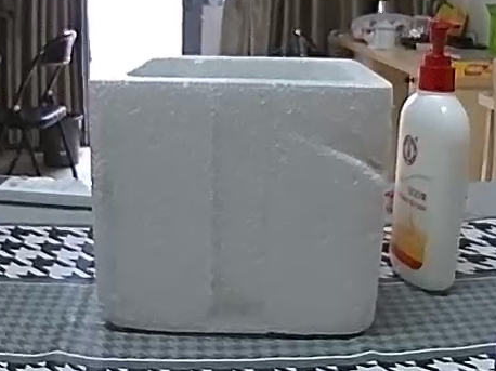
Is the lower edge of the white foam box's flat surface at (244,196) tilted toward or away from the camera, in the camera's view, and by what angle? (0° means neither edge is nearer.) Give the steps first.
Normal (right, down, forward): (0.00, 0.28, -0.96)
Result: away by 17°
